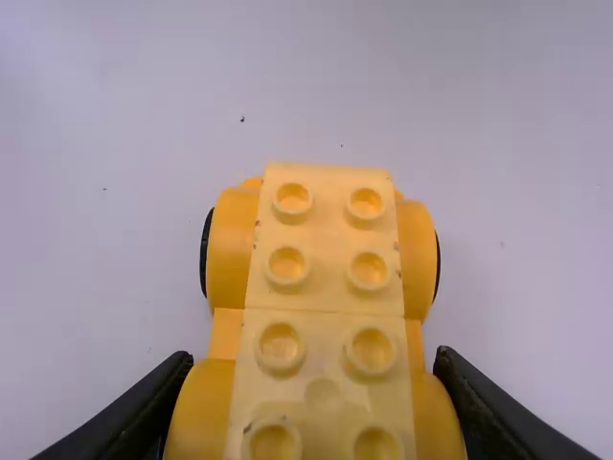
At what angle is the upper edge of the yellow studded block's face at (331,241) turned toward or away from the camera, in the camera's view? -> Away from the camera by 24 deg
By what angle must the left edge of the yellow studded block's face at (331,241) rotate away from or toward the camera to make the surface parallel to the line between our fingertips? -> Turn it away from the camera by 5 deg
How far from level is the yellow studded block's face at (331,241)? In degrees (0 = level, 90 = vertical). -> 5 deg
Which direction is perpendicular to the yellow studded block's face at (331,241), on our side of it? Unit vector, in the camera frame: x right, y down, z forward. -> x=0.06, y=-0.42, z=-0.90
